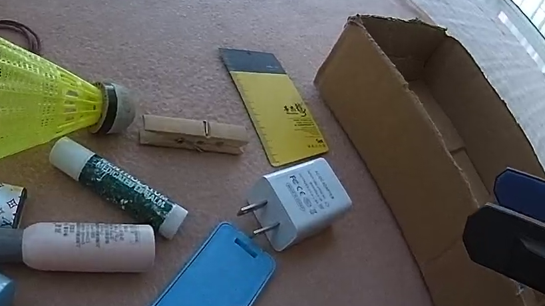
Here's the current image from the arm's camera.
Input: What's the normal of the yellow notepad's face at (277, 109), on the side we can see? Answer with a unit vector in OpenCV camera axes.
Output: [0.42, -0.57, -0.70]
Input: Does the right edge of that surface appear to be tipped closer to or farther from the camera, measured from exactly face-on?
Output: farther from the camera
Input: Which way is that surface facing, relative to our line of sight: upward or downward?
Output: upward
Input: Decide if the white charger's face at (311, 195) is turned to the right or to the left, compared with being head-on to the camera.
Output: to the right
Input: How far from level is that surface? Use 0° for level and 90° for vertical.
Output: 1°
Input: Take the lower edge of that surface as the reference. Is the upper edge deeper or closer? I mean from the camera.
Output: deeper
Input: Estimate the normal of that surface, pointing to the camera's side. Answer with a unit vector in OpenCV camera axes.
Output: [0.45, -0.58, -0.68]
